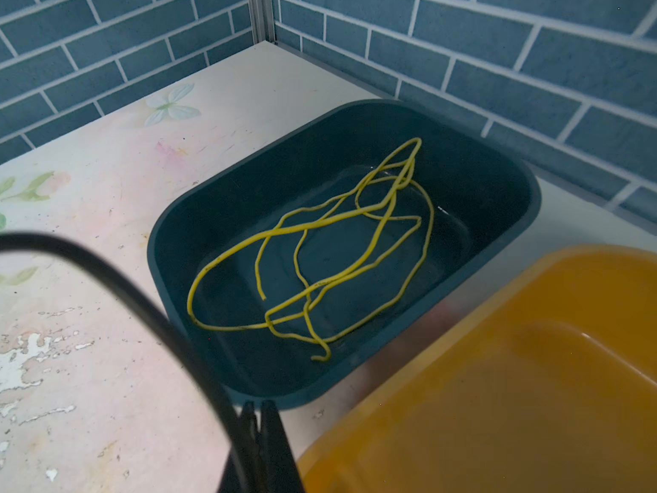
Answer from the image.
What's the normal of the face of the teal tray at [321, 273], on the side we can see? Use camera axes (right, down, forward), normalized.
x=0.04, y=-0.60, z=-0.80
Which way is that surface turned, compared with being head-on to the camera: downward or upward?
up
